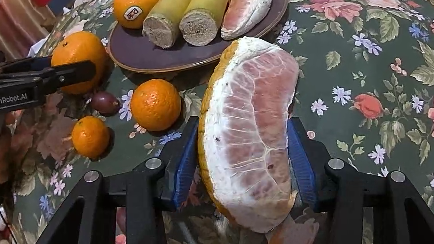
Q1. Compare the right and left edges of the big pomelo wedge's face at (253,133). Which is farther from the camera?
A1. Right.

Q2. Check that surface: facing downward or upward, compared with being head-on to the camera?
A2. Up.

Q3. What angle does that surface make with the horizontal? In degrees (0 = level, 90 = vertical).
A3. 29 deg.

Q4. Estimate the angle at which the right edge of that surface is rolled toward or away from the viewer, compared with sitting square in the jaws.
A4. 19 deg away.

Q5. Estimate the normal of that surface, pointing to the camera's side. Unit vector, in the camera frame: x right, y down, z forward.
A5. (0.23, -0.31, -0.92)

